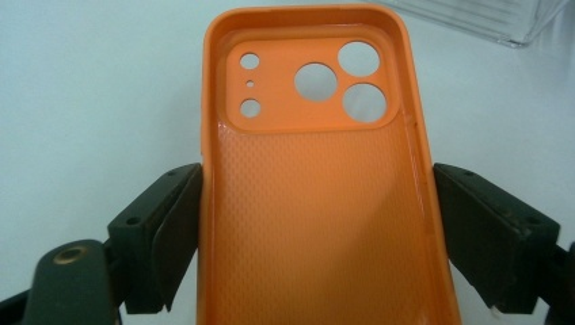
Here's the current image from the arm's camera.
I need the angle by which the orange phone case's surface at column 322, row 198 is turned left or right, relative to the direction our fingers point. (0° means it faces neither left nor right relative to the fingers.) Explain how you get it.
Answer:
Normal (right, down, forward): (0.00, -0.26, -0.97)
Fingers: (0.00, -0.30, 0.95)
Result: 0 degrees
